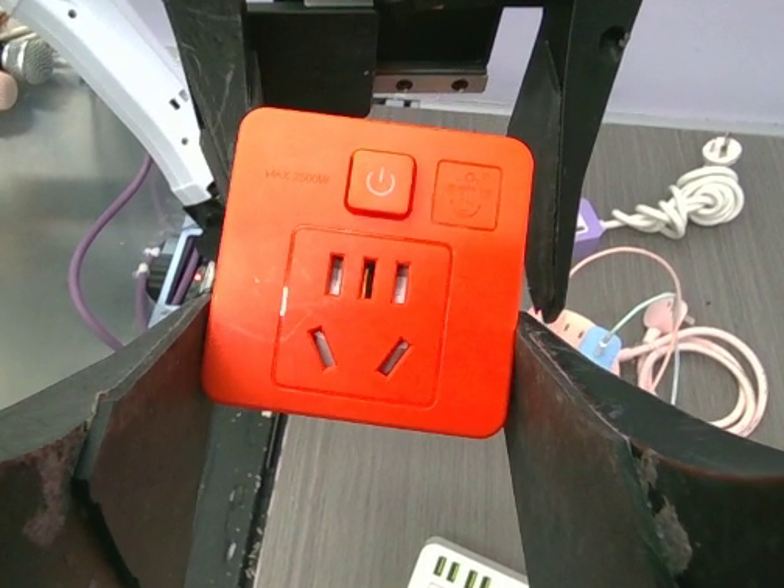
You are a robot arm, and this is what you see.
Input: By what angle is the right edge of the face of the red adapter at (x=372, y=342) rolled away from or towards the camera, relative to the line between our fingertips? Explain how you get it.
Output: Normal (right, down, forward): (0.02, -0.05, -1.00)
Line between the fingertips: (1.00, 0.00, 0.03)
Result: 0°.
